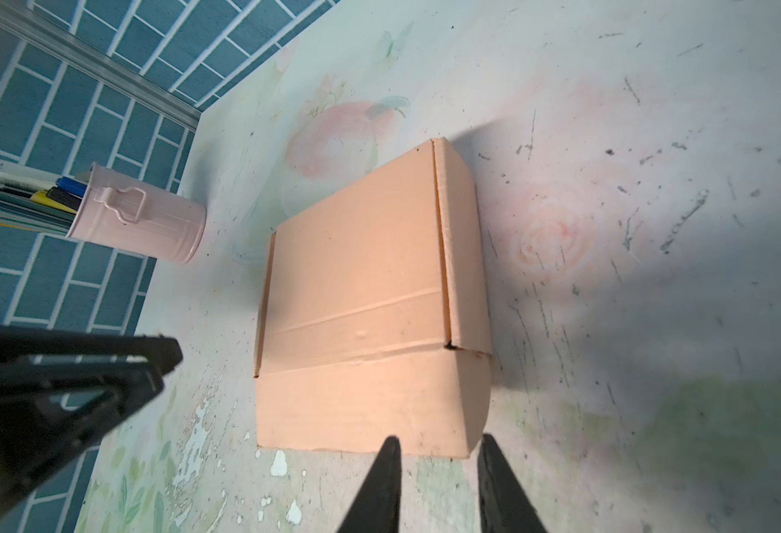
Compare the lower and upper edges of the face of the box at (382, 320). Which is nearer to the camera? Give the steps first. Normal (right, down, forward): [-0.64, -0.24, -0.73]
Result: lower
